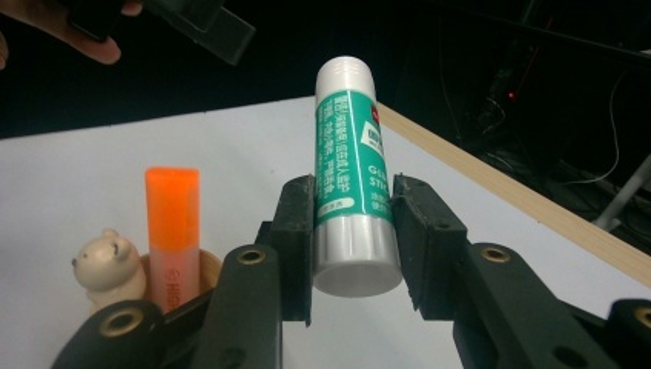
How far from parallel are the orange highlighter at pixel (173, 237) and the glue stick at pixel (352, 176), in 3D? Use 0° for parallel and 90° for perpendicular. 60 deg
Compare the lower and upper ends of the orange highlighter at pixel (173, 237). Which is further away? lower
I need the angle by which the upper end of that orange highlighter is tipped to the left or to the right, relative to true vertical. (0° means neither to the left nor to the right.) right by 7 deg
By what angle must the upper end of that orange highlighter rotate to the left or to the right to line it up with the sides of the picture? turn it right by 3 deg
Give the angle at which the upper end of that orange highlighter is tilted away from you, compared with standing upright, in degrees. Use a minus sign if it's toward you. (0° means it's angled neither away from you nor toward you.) 10
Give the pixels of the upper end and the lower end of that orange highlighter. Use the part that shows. (170, 167) and (177, 310)
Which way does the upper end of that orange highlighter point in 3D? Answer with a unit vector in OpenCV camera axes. (0.15, -0.90, -0.40)
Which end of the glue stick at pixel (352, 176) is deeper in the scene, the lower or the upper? upper
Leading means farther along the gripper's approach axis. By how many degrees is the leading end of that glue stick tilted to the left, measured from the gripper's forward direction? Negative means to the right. -1
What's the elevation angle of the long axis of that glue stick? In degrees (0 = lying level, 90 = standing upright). 18 deg
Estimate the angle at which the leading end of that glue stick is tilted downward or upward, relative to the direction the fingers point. up by 36 deg
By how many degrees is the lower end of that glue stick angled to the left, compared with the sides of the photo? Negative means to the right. -2
